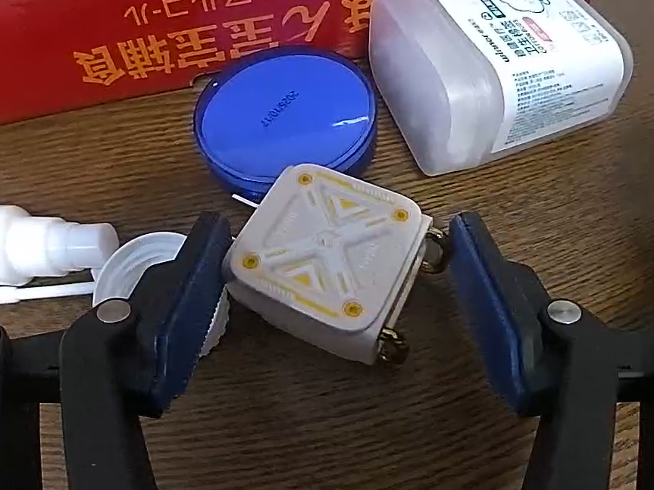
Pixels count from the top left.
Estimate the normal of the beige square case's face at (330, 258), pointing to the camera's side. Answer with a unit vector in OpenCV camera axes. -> [-0.08, -0.43, -0.90]
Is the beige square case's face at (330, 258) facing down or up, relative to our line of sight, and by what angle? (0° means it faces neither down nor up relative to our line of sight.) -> 24 deg up
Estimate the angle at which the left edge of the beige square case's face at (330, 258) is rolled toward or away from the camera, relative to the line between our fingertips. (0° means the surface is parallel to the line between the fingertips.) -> 4 deg away
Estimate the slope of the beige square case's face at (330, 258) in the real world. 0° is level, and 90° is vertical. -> 1 deg
